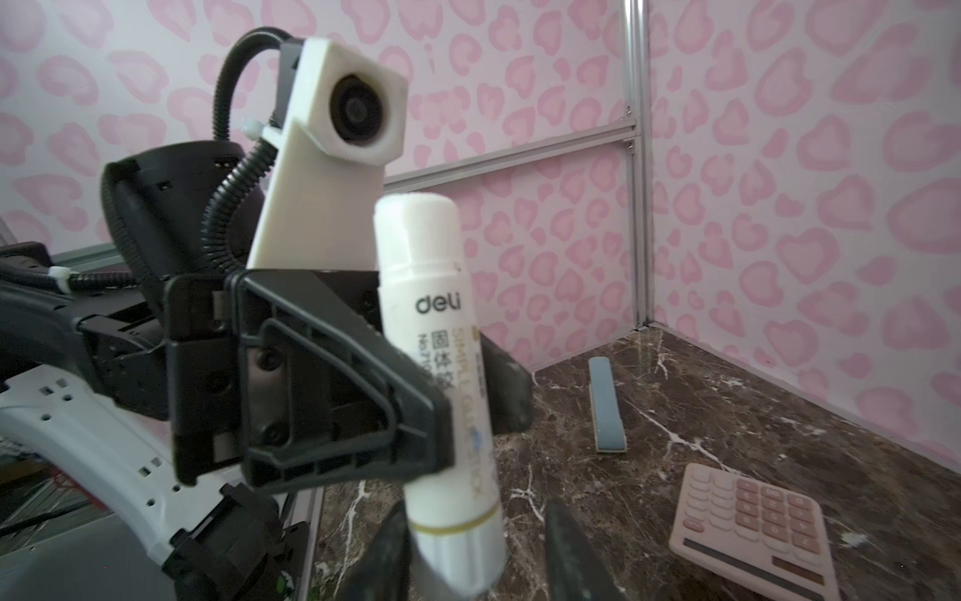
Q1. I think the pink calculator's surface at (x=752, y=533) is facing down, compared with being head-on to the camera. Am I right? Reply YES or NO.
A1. NO

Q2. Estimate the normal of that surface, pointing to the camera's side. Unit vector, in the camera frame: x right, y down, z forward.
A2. [-0.12, -0.96, -0.26]

